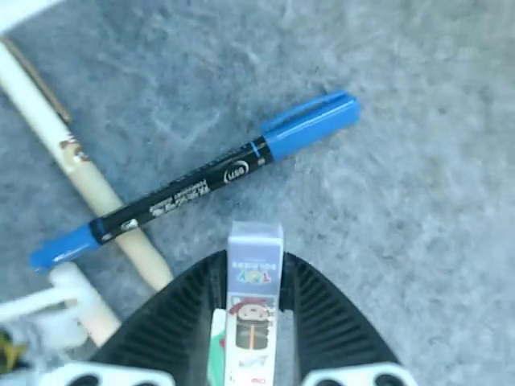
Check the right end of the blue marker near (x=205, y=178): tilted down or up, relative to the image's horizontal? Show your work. Ends: right (x=357, y=100); left (x=32, y=267)
Result: Up.
